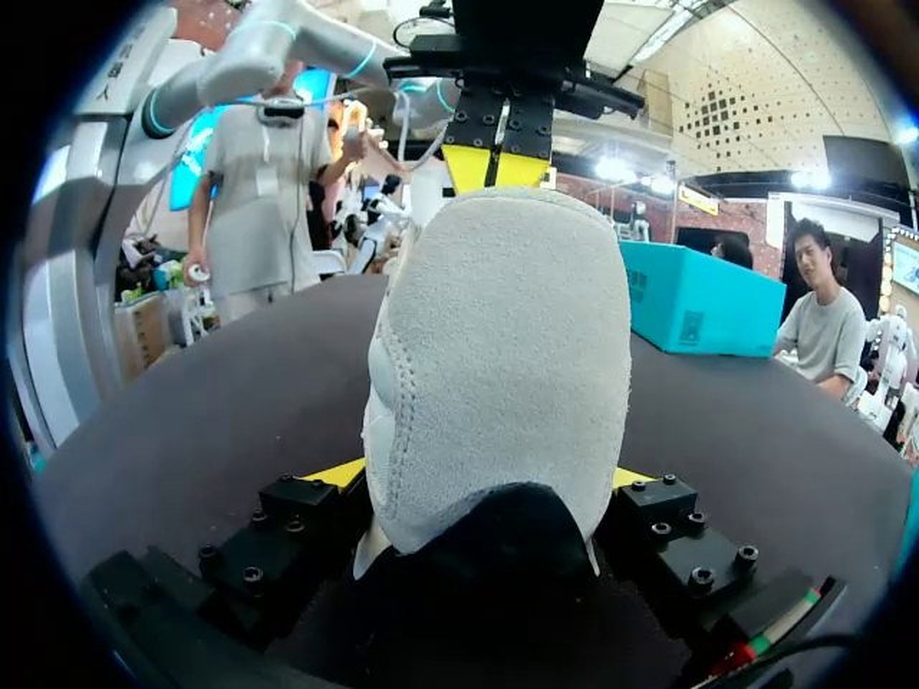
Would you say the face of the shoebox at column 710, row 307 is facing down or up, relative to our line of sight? down
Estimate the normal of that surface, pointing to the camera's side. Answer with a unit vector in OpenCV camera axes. [-0.01, 0.35, -0.93]
